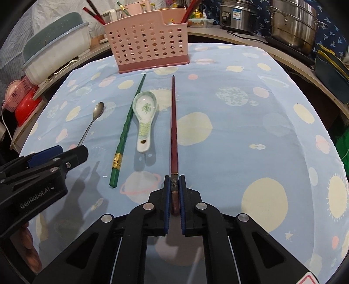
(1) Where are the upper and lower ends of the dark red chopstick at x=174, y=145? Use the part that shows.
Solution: x=173, y=75 and x=175, y=215
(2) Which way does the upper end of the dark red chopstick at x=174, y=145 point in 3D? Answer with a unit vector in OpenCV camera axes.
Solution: (-0.01, -0.78, 0.63)
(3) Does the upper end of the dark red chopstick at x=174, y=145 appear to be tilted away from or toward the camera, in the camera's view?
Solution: away
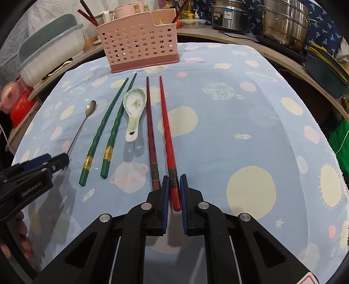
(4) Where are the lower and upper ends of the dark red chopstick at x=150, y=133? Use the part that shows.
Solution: x=156, y=190 and x=147, y=76
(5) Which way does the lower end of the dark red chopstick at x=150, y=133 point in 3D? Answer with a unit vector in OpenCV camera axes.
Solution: (0.17, 0.79, -0.59)
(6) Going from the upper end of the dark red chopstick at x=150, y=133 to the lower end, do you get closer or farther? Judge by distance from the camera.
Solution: closer
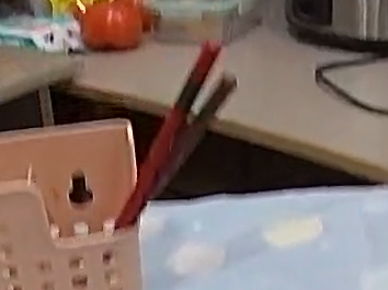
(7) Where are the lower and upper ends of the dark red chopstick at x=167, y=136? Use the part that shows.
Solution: x=120, y=231 and x=213, y=41
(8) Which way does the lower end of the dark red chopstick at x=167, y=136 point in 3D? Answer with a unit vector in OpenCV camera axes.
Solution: (-0.40, 0.76, 0.51)
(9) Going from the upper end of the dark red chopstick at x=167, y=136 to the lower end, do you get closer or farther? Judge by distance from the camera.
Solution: farther
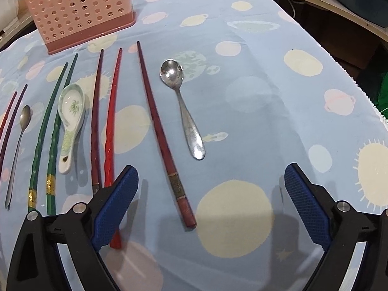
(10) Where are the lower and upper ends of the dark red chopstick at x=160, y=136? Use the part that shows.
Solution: x=193, y=228 and x=137, y=41
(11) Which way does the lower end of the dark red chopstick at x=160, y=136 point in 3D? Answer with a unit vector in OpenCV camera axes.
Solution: (0.33, 0.81, -0.48)
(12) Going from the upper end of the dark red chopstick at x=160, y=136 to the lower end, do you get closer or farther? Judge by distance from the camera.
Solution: closer
